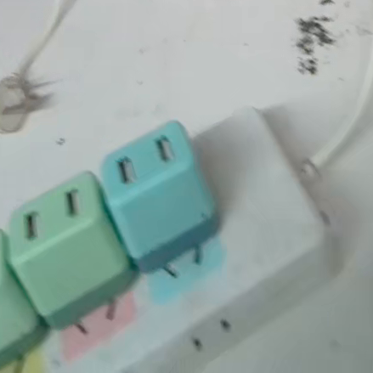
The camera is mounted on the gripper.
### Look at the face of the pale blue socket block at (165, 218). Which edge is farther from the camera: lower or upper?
lower

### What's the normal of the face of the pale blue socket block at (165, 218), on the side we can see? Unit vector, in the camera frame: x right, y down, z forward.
x=0.35, y=0.66, z=-0.67

